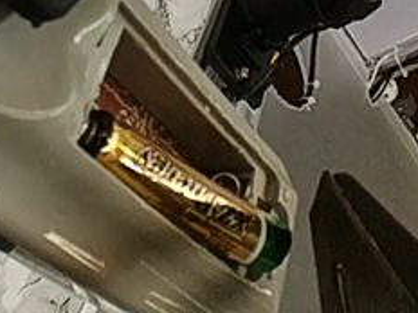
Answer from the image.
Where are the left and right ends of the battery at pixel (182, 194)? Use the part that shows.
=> (84, 122) and (283, 261)
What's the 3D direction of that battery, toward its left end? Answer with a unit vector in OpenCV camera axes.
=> (-0.66, -0.52, -0.55)
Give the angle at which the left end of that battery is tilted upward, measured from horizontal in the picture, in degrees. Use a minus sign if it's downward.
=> 35
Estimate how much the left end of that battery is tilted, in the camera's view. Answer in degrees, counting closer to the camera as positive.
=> 35
